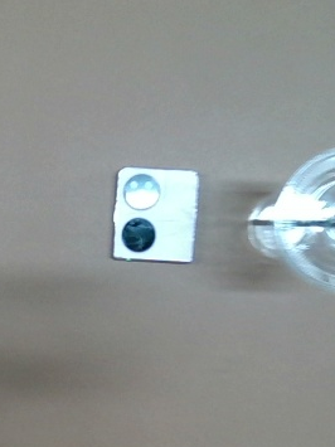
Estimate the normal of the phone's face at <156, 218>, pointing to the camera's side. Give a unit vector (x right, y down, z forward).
[0.09, -0.08, -0.99]
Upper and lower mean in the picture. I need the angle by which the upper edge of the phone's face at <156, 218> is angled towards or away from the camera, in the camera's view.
away from the camera by 5°
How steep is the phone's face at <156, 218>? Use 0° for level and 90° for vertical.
2°
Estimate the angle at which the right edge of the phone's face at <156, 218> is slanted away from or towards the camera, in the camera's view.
away from the camera by 4°
